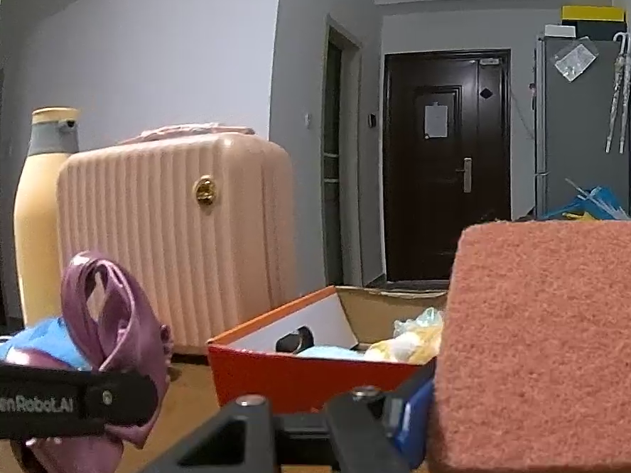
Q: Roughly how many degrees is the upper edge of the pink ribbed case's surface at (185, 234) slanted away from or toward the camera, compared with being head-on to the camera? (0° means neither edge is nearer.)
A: 6° toward the camera
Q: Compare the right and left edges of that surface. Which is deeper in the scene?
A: The left edge
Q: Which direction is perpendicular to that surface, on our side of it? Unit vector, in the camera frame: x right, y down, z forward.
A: [-0.34, 0.10, -0.94]
